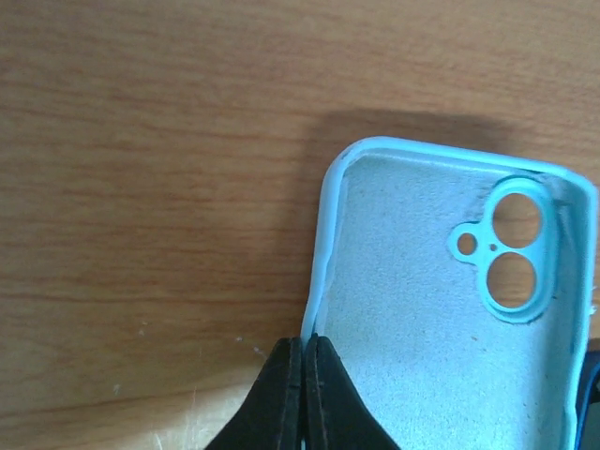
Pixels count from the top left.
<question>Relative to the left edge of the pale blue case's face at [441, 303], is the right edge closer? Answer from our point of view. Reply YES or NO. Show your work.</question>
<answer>Normal (right, down, forward): x=0.21, y=0.02, z=-0.98
Result: NO</answer>
